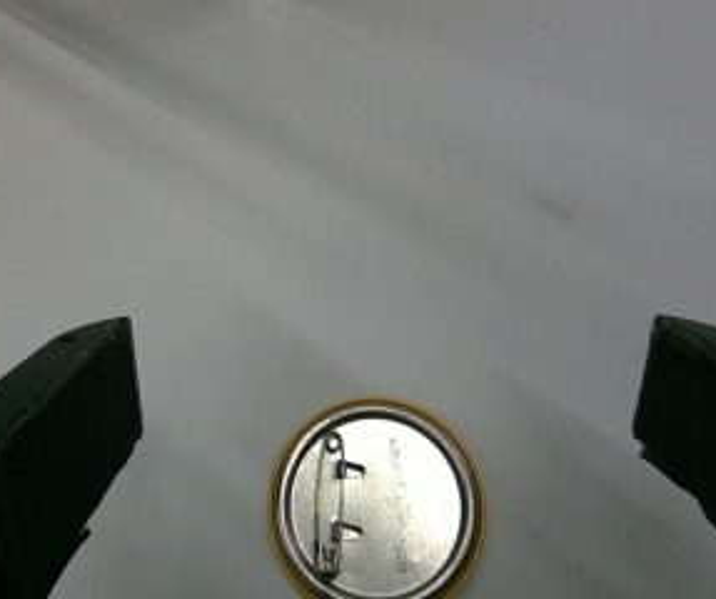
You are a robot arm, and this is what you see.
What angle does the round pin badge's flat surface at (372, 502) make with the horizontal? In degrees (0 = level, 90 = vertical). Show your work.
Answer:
Normal (right, down, forward): (-0.02, -0.45, -0.89)
Up: (-0.01, -0.46, -0.89)
Result: 1 degree
